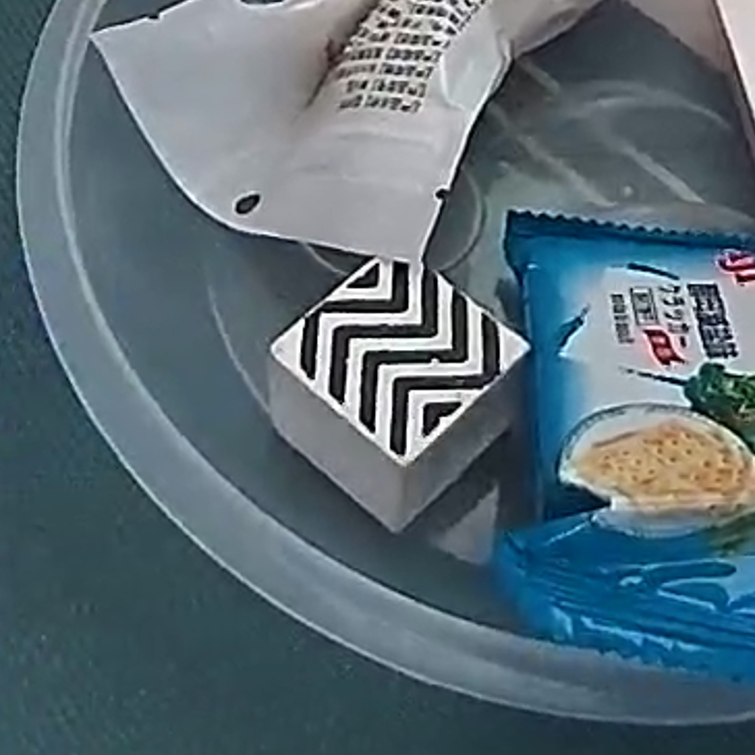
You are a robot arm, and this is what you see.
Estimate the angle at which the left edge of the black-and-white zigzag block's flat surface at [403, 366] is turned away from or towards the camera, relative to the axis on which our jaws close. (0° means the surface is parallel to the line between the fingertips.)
0°.
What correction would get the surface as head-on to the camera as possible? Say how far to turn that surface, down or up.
Turn it 28° down.
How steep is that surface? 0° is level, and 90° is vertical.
1°.
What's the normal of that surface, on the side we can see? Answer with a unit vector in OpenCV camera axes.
(0.01, -0.47, -0.88)
